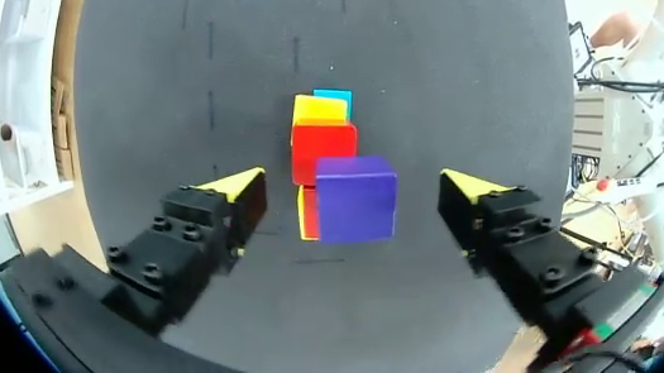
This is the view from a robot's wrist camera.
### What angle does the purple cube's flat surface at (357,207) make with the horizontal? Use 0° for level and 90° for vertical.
4°

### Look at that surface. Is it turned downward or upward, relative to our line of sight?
down

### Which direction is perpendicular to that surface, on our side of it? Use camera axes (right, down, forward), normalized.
(0.04, 0.40, -0.92)

